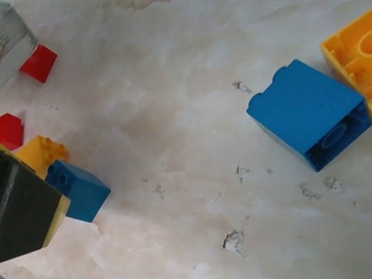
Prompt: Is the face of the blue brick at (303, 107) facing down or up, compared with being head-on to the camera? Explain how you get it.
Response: Normal (right, down, forward): [-0.48, -0.33, -0.81]
Result: up

